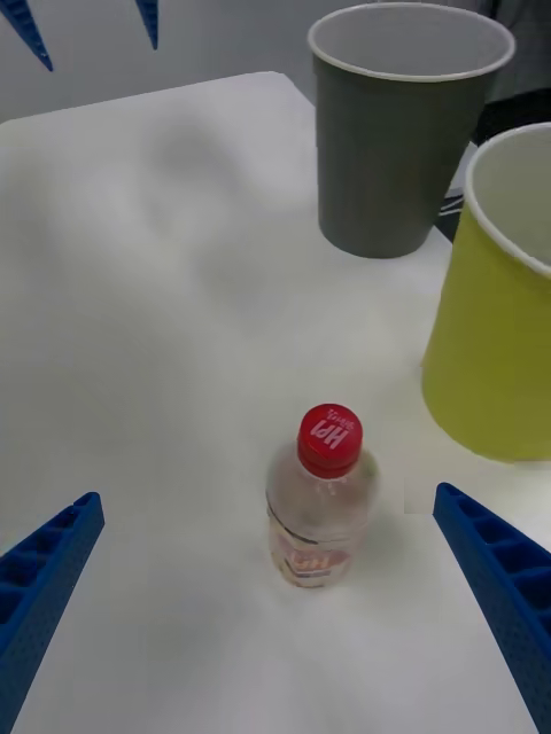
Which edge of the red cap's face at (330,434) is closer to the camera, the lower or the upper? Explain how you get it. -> Normal (right, down, forward): [-0.03, -0.56, -0.83]
Result: The lower edge.
